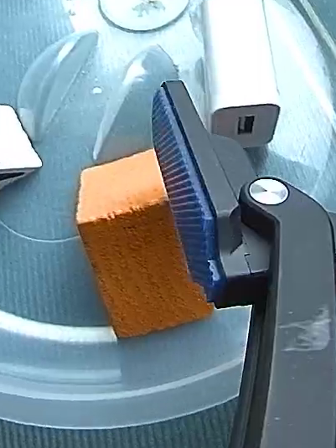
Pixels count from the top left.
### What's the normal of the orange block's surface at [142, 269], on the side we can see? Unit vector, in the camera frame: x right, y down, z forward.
[0.12, 0.41, -0.91]

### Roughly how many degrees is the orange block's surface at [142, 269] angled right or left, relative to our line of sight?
right by 5 degrees

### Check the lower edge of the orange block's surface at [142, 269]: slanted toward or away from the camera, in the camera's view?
away from the camera

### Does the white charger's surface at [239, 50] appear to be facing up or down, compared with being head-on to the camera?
up

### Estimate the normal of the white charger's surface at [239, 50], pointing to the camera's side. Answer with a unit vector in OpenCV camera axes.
[-0.06, -0.26, -0.96]

